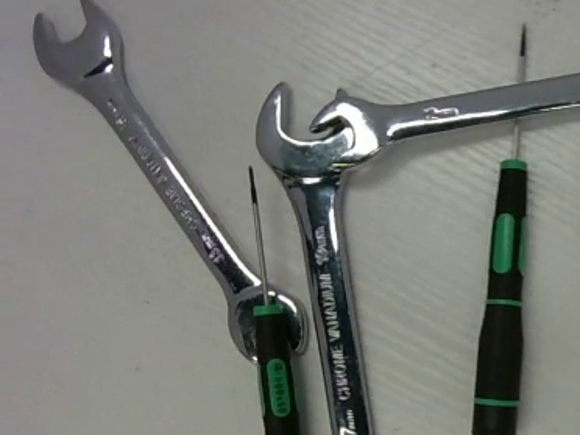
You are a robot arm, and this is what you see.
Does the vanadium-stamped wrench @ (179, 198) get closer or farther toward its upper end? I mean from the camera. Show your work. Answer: Ends: upper (53, 9); lower (277, 344)
Axis, lower to upper (right, down, forward): (-0.50, -0.79, 0.34)
Result: farther
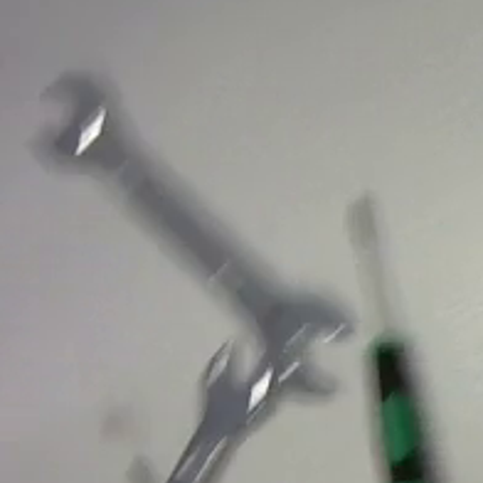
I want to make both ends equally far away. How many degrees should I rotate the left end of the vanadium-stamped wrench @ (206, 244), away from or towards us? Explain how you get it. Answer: Ends: left (41, 89); right (347, 377)
Axis, right to left (right, down, forward): (-0.54, -0.56, 0.63)
Result: turn it 41° towards us
